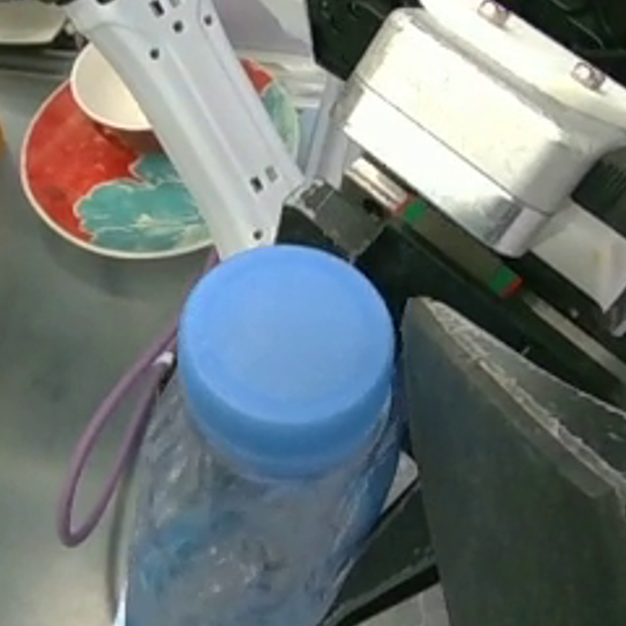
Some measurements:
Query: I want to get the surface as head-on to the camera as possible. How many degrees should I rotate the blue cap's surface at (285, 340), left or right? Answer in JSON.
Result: {"turn": "left", "degrees": 2}
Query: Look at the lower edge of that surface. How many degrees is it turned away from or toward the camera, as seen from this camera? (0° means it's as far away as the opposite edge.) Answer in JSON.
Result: {"direction": "toward", "degrees": 25}
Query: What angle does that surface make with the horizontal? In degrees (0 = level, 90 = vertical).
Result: 7 deg.
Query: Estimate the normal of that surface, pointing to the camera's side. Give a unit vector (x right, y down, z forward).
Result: (0.06, -0.44, -0.90)
